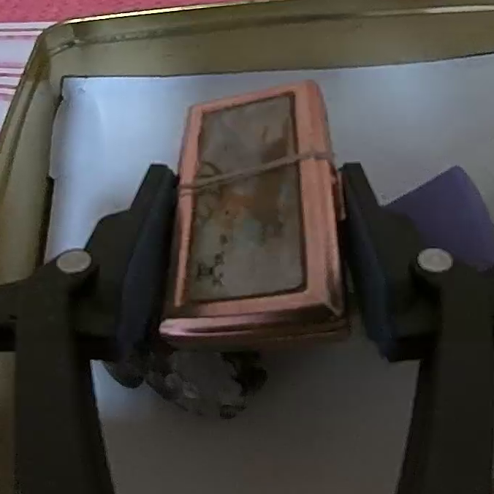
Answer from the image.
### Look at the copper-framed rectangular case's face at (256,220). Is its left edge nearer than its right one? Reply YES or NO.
NO

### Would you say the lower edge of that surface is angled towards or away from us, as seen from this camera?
towards us

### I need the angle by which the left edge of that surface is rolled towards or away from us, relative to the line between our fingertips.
away from us by 12 deg

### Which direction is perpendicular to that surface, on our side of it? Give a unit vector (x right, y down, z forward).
x=-0.21, y=-0.49, z=-0.85

